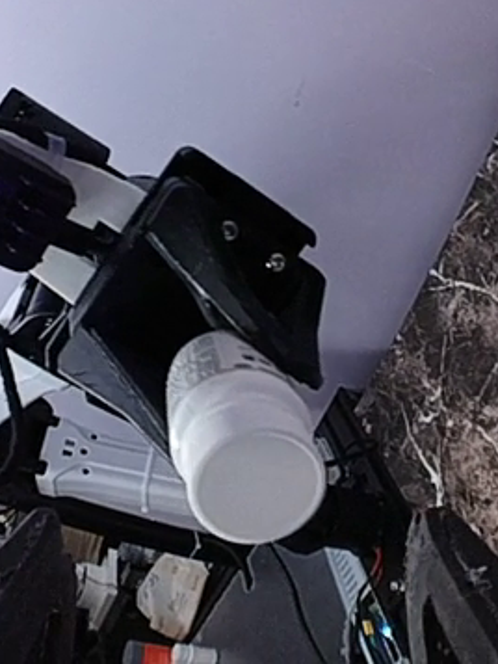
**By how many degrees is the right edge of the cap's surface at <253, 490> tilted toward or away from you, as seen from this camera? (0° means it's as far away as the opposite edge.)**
Away from me by 9°.

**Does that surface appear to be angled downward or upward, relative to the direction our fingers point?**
Upward.

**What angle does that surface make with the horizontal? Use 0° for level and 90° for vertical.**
85°.

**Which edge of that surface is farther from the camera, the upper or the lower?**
The lower edge.

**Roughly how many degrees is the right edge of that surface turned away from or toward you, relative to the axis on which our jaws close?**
Away from me by 7°.

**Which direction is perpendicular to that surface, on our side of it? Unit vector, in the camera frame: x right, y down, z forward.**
x=0.13, y=0.29, z=-0.95

